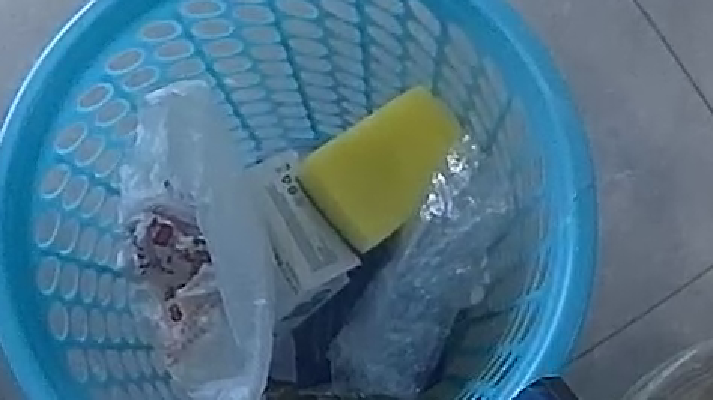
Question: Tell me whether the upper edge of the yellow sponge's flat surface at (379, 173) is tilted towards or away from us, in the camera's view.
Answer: away from us

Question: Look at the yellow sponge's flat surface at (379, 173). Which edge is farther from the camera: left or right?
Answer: the right edge

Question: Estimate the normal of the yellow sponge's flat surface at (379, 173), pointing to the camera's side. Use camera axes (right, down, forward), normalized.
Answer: x=0.14, y=-0.43, z=-0.89

